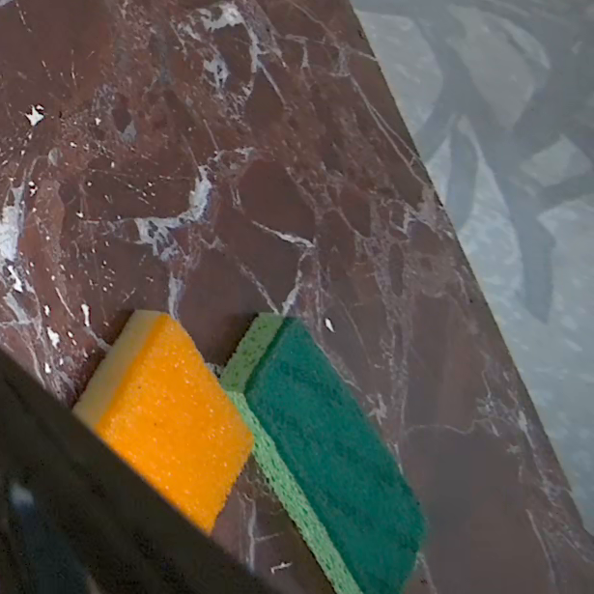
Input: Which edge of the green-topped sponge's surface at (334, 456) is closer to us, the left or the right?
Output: Left.
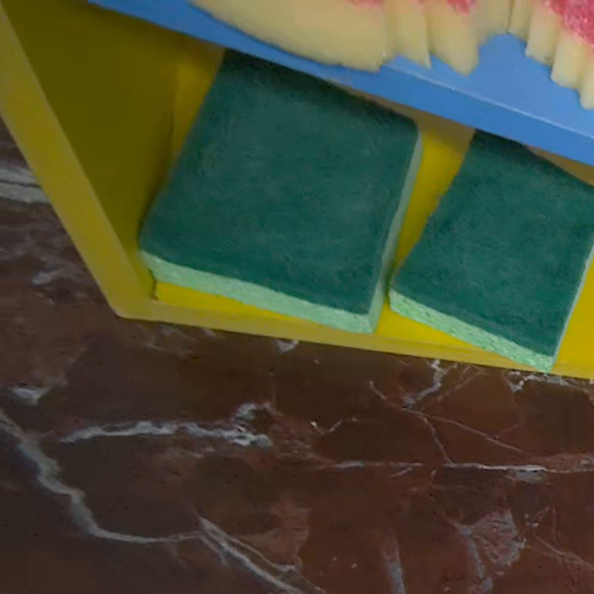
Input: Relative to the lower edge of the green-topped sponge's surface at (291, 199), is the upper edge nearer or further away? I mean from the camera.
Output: Further away.
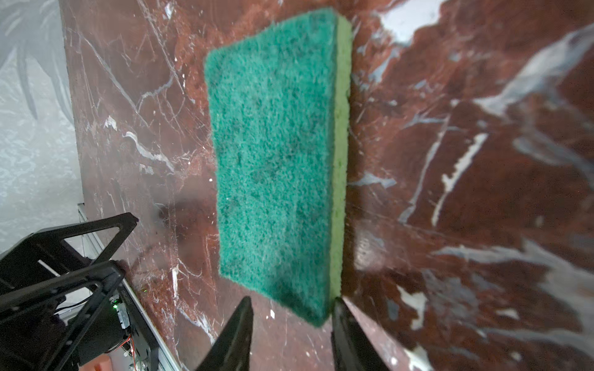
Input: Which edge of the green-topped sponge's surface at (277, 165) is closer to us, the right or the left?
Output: Right.
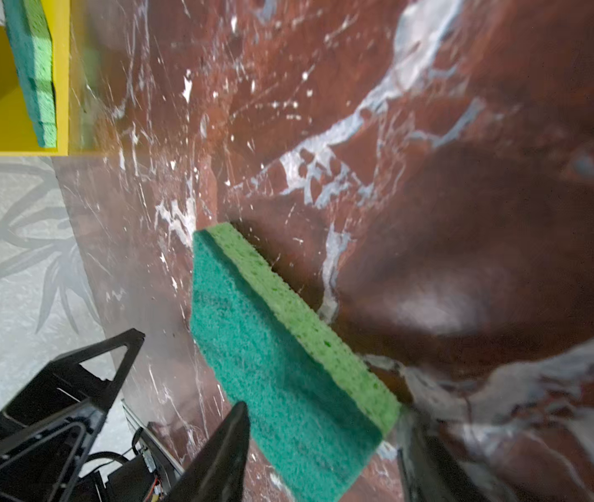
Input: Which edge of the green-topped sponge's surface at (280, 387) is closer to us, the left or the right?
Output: Right.
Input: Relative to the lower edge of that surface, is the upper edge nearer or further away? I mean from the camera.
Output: Nearer.
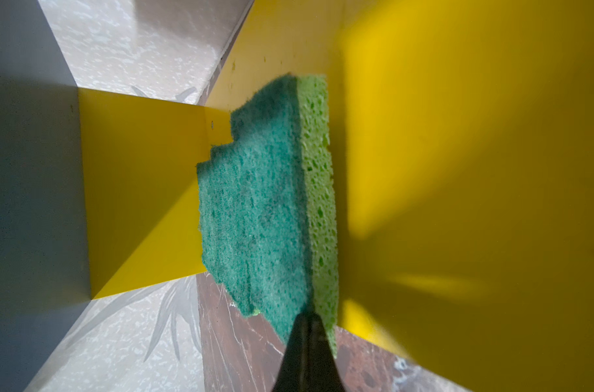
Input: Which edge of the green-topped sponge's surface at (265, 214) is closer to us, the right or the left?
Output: Right.
